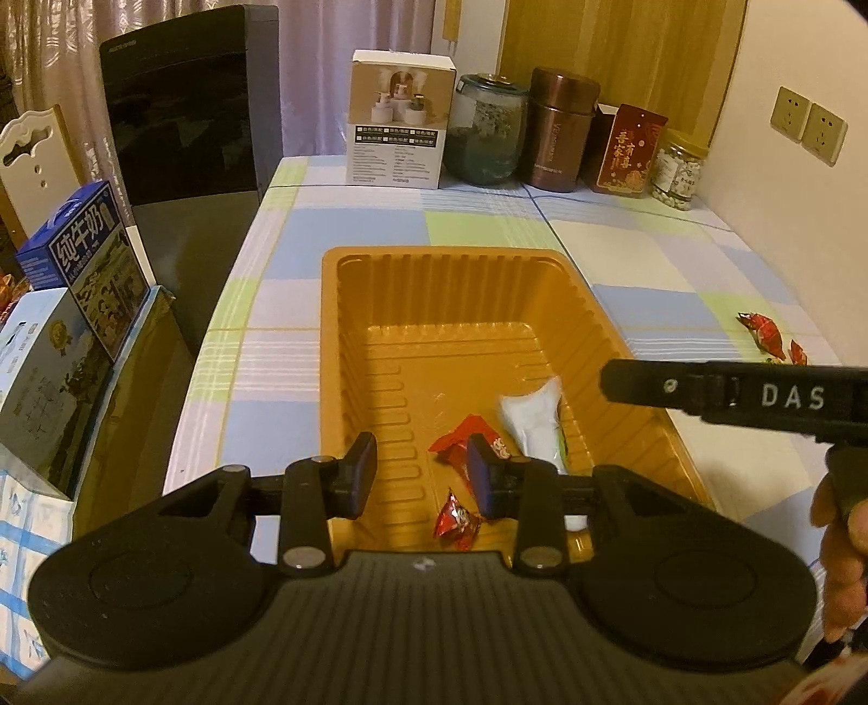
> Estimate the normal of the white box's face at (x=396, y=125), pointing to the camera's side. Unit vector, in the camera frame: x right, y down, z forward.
[0.10, 0.74, -0.67]
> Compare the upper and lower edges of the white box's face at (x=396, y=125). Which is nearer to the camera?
The upper edge
